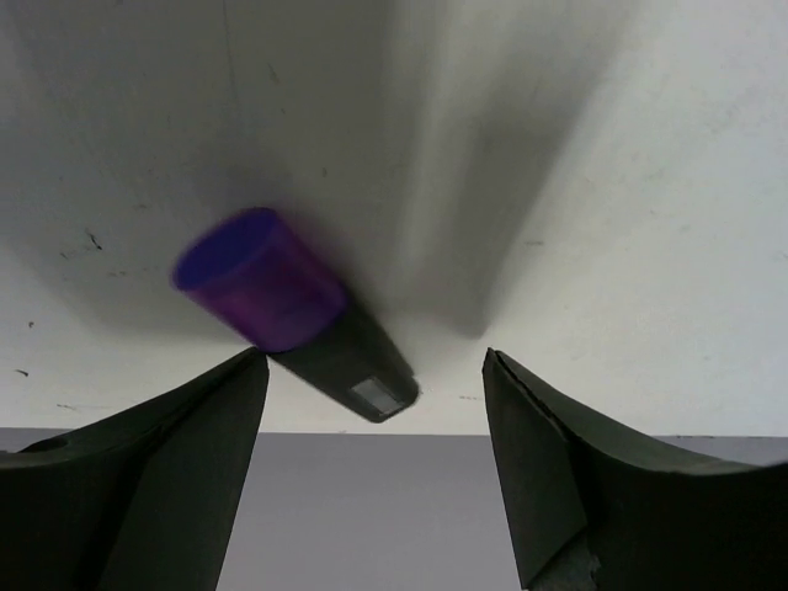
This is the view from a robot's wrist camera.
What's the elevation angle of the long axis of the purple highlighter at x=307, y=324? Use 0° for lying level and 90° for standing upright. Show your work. Ends: left x=205, y=232; right x=405, y=411
Axis, right to left (right, down, forward): [-0.35, -0.49, -0.80]
Up: [0.04, 0.85, -0.52]
Result: 1°
